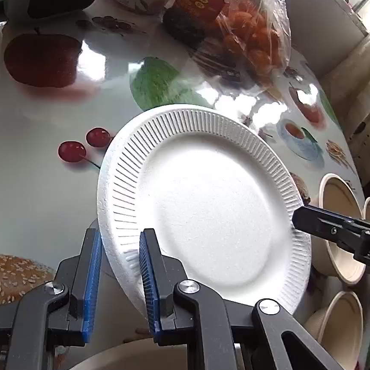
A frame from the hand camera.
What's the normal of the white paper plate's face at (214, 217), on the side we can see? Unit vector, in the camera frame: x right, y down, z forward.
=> (0.51, -0.34, -0.79)
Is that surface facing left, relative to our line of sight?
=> No
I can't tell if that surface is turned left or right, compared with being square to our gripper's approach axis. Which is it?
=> Right
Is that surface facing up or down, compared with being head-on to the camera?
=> Up
